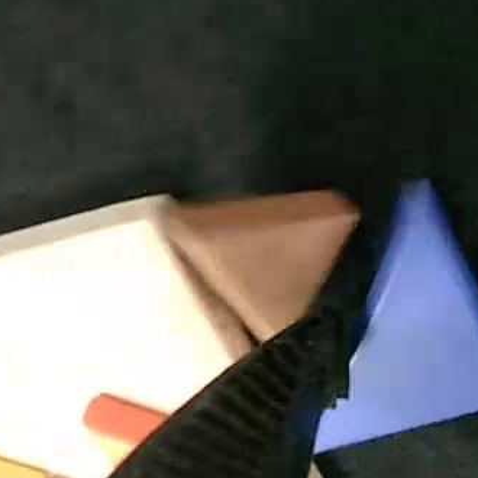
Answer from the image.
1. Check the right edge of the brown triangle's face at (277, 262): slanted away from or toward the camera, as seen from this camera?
away
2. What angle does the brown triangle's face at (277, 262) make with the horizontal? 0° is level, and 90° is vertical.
19°
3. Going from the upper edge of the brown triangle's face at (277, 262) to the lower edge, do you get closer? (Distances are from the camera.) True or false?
false
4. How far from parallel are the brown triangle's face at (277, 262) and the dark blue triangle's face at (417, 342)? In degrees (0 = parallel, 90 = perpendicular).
20°
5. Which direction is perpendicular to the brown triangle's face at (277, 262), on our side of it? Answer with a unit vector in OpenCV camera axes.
x=0.12, y=0.62, z=-0.77
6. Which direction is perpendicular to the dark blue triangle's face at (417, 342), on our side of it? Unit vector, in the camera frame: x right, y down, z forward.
x=-0.22, y=0.53, z=-0.82
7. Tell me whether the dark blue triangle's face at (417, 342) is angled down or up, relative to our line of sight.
down
